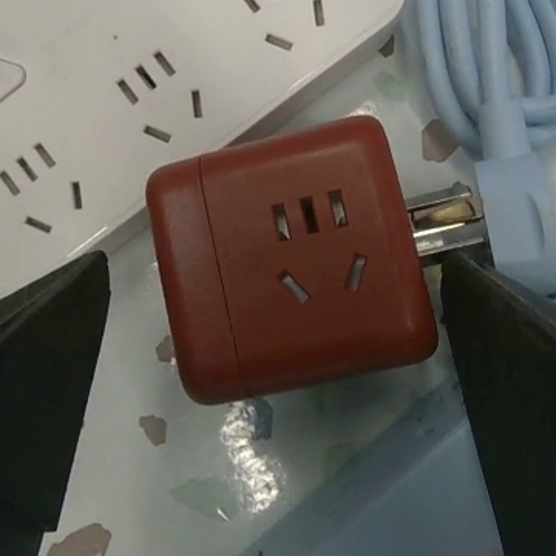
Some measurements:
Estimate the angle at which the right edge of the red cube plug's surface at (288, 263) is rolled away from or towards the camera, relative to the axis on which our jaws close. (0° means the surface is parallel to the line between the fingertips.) towards the camera by 8°
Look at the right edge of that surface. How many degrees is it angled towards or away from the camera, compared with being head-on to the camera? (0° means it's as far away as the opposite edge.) towards the camera by 7°
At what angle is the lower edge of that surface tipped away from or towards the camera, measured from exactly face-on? towards the camera by 2°
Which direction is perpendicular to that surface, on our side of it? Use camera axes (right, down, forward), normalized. x=-0.14, y=-0.01, z=-0.99
